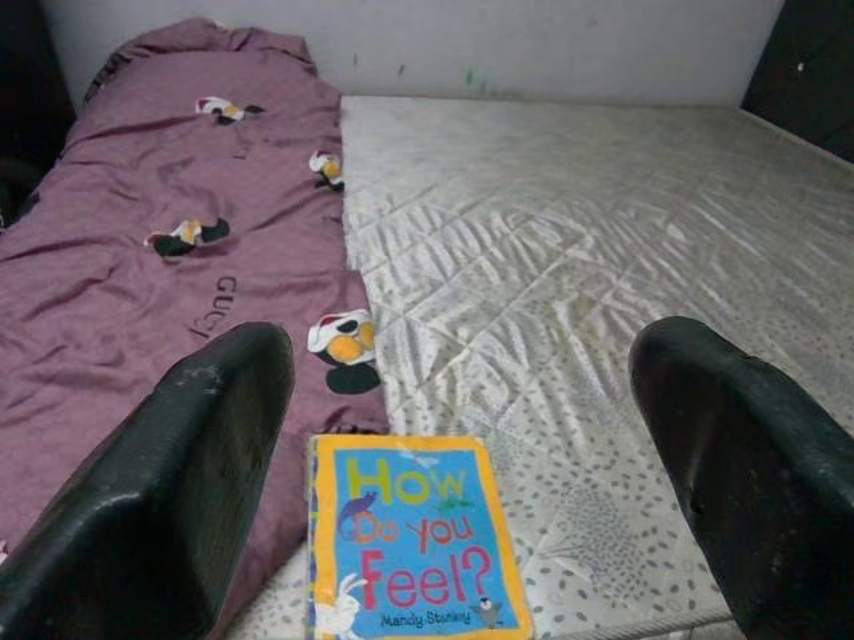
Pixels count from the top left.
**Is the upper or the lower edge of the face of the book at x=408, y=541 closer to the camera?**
lower

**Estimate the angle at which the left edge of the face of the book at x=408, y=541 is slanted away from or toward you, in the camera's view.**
11 degrees toward

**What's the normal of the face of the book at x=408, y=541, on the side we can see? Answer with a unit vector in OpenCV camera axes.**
(0.19, -0.76, -0.62)

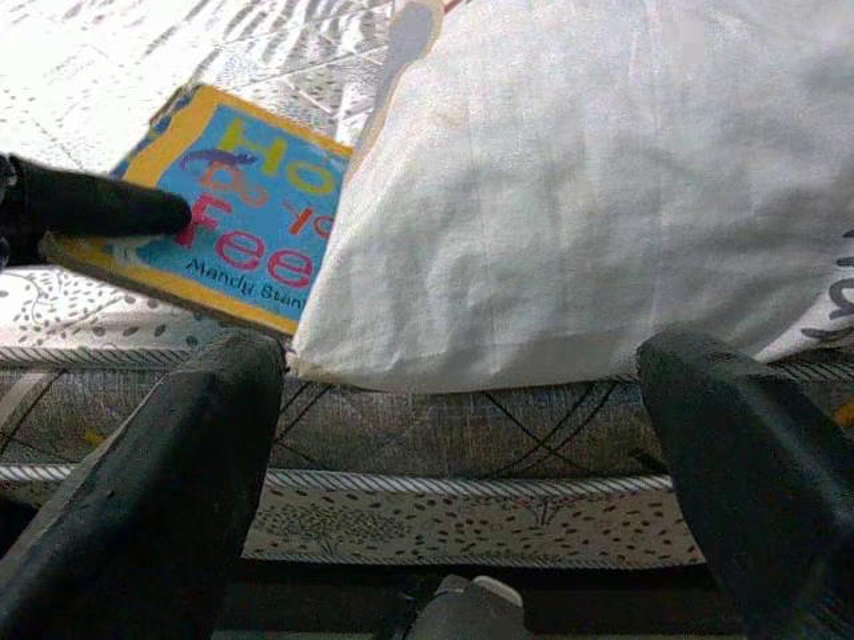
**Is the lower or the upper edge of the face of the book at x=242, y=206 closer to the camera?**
lower

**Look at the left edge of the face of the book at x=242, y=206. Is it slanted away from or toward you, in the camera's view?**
toward

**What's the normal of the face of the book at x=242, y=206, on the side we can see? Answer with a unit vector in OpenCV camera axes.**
(0.38, -0.51, -0.77)

